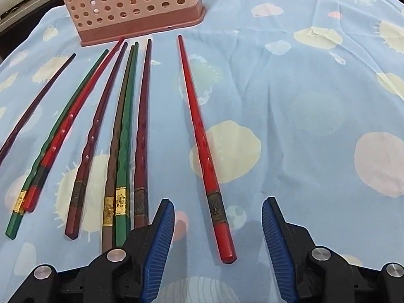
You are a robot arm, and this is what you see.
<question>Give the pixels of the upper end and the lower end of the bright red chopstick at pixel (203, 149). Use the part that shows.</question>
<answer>(179, 35) and (230, 263)</answer>
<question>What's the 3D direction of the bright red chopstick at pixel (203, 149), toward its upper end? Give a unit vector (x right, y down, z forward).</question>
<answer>x=-0.16, y=-0.76, z=0.62</answer>
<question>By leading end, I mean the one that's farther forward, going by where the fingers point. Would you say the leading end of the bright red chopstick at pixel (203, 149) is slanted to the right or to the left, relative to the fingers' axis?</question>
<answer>to the left</answer>
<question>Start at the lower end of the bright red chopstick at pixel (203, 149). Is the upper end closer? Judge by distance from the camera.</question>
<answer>nope</answer>
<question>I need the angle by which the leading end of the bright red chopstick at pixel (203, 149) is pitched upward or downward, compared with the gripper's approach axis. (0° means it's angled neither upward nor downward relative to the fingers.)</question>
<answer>35 degrees upward</answer>
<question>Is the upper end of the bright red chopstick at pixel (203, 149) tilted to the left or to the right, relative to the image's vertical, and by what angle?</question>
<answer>12 degrees to the left</answer>
